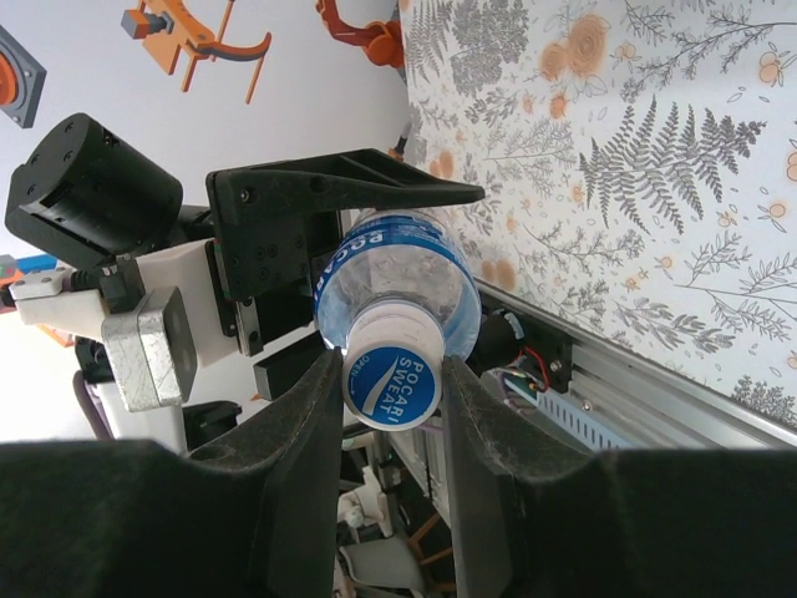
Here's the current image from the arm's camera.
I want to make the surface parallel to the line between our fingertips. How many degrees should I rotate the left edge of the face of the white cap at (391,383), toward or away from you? Turn it 1 degree away from me
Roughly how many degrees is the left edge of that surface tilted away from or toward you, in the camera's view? 1 degree away
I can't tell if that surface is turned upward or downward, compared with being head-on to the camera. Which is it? Down
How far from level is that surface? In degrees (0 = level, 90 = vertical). 68 degrees
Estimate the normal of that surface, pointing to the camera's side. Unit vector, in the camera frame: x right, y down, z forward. [0.00, 0.35, -0.94]
